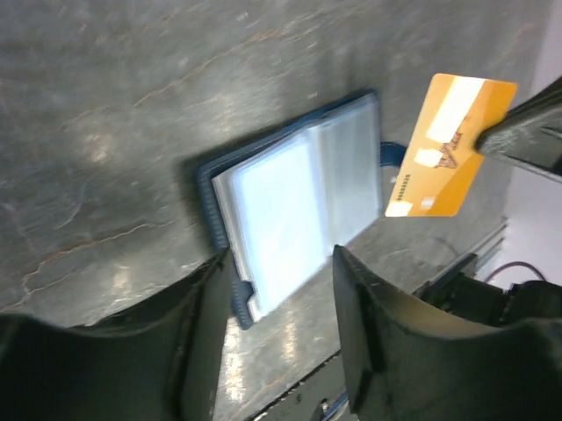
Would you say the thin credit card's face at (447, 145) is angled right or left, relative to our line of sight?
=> Right
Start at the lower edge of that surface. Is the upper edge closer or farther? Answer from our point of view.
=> Closer
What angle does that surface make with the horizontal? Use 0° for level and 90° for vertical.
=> 35 degrees
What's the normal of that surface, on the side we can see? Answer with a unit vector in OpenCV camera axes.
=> [0.19, 0.55, -0.81]
